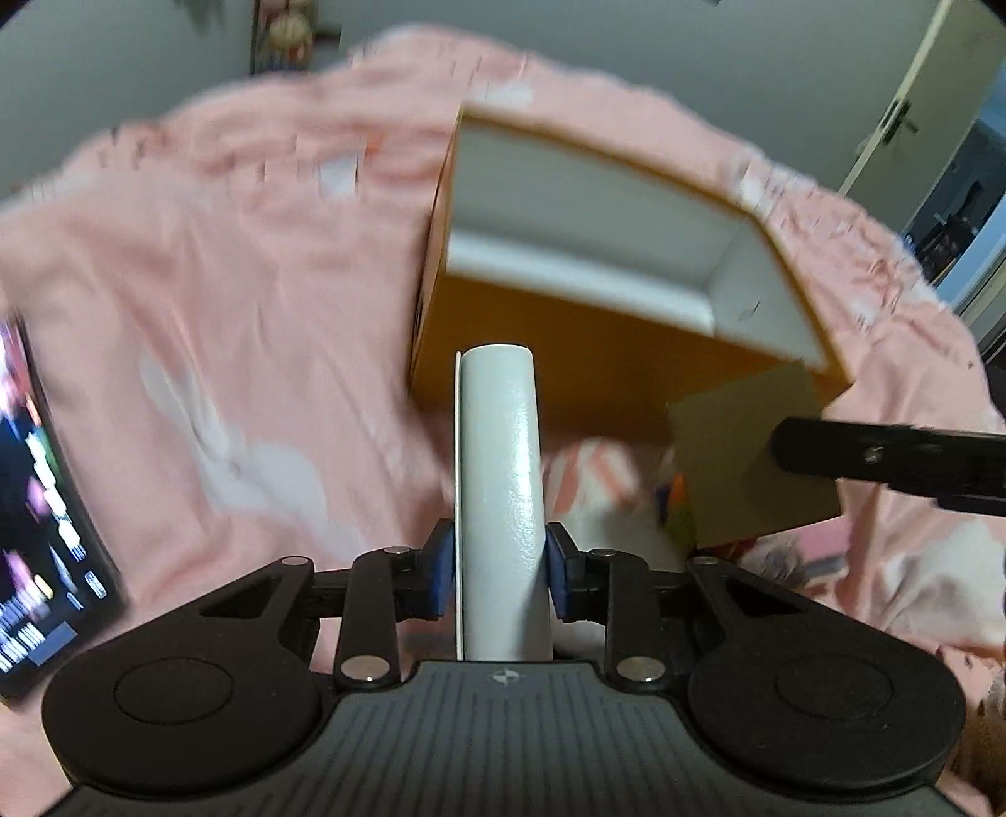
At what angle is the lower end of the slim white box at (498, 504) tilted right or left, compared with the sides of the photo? 2 degrees right
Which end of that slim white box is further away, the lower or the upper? the upper end
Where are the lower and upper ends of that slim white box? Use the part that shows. (503, 664) and (494, 343)
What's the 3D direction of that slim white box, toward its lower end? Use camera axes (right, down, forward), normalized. x=0.03, y=0.88, z=-0.47
